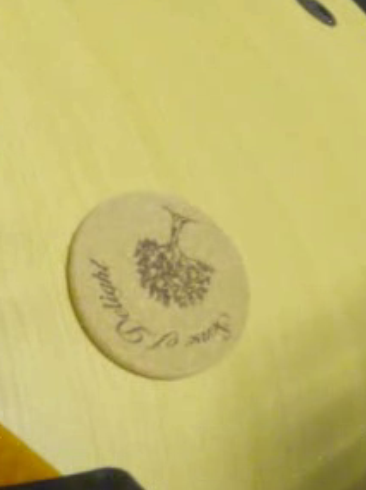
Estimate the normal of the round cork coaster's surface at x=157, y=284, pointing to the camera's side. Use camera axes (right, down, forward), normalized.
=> (0.58, -0.45, -0.68)
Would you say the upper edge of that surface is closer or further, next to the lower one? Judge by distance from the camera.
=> further
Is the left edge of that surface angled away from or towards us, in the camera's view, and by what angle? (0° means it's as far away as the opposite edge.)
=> towards by 38 degrees
